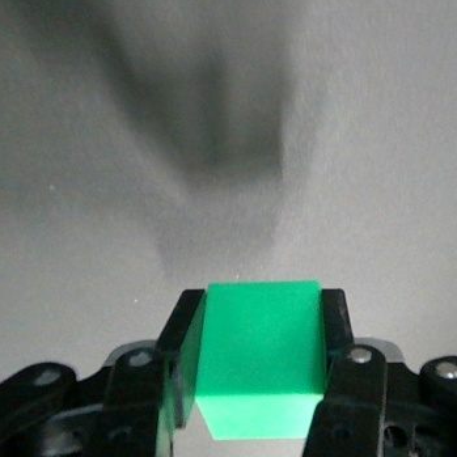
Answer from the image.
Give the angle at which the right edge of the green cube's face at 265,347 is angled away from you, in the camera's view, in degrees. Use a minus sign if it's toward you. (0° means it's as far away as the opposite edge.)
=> -8
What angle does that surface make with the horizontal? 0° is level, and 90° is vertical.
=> 86°
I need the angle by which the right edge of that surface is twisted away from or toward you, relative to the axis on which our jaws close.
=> toward by 3°
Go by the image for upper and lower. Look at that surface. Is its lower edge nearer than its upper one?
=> yes
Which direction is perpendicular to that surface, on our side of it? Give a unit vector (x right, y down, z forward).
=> [-0.17, -0.64, -0.75]
